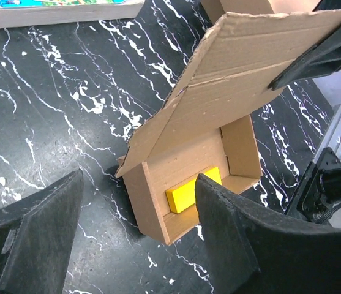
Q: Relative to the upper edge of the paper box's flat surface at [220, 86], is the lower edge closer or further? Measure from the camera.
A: Further.
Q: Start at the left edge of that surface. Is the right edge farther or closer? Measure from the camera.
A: Farther.
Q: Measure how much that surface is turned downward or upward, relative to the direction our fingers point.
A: Down by 17°.
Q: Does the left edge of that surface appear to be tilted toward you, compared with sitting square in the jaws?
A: Yes.
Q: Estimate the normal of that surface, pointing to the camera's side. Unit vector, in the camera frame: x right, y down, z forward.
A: x=0.58, y=0.77, z=-0.27
